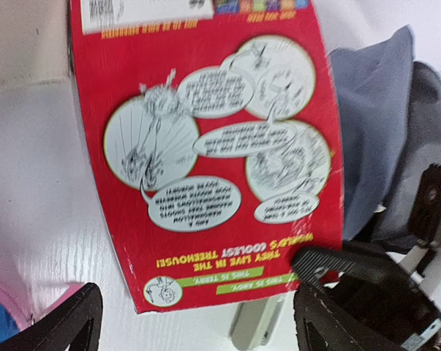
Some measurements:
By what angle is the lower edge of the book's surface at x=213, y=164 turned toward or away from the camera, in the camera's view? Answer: 12 deg away from the camera
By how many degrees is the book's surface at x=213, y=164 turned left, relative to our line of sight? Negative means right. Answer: -5
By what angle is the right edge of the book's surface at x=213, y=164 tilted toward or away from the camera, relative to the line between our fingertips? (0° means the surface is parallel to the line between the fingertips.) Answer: 3 deg away from the camera
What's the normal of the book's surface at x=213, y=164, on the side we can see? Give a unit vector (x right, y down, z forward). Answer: [0.12, 0.25, -0.96]
